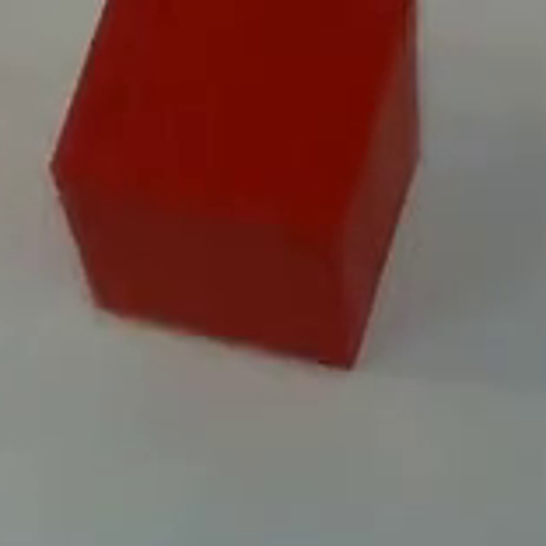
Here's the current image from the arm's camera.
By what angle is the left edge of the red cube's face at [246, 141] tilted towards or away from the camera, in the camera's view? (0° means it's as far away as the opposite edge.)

away from the camera by 7°

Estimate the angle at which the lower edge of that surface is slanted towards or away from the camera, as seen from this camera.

towards the camera by 32°

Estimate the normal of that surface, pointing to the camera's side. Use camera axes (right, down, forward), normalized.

x=-0.09, y=-0.48, z=-0.87

